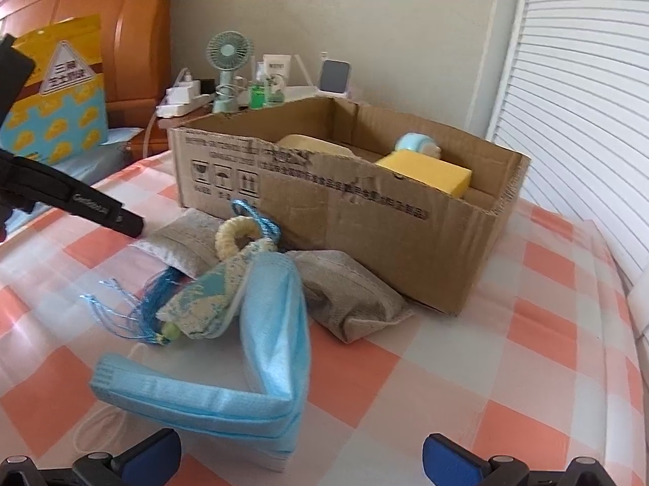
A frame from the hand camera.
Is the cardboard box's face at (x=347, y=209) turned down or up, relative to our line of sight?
Down
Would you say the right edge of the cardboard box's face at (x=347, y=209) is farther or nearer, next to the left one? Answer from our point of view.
Nearer
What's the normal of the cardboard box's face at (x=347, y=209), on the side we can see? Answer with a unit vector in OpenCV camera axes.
x=-0.52, y=0.40, z=-0.76
